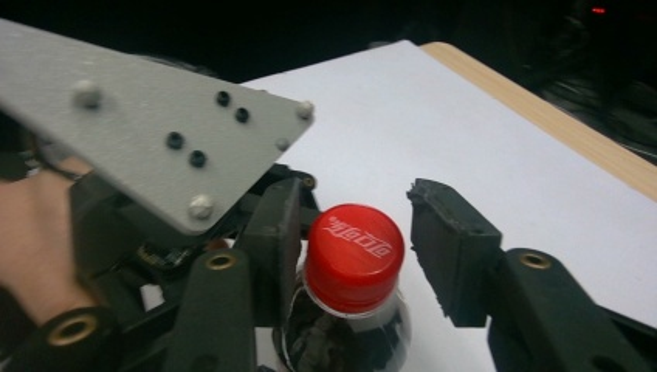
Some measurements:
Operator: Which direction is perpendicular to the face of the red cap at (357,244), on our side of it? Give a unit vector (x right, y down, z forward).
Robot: (0.07, -0.70, -0.71)
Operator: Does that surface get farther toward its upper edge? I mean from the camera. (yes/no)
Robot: yes
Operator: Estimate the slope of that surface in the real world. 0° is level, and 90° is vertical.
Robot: 4°
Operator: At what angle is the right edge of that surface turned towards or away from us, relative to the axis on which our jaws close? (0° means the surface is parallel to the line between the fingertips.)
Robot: 4° away from us
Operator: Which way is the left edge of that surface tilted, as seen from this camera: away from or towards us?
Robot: towards us
